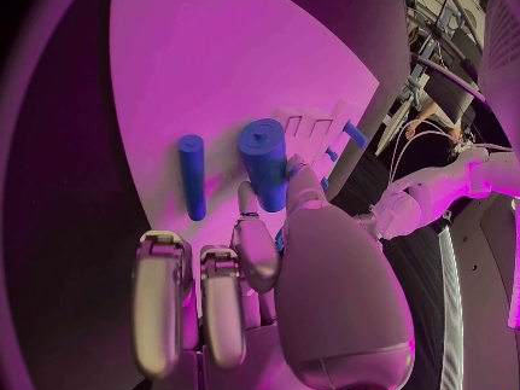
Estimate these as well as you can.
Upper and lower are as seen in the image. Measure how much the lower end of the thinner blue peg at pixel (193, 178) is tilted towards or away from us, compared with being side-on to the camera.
42° away from us.
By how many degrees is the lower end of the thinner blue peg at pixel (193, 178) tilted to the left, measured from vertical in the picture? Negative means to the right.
-5
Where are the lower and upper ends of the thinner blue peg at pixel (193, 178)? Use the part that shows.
(198, 221) and (191, 134)
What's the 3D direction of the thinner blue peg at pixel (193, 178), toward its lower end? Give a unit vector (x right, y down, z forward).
x=-0.20, y=0.70, z=0.68
